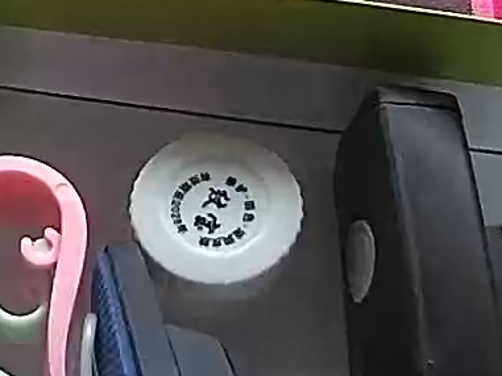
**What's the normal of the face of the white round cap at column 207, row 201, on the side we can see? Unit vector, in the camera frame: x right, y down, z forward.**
(0.08, -0.47, -0.88)

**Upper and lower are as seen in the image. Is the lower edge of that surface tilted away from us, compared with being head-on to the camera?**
no

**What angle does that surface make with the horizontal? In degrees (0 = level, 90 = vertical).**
1 deg

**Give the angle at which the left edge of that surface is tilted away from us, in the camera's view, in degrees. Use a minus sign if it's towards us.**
-2

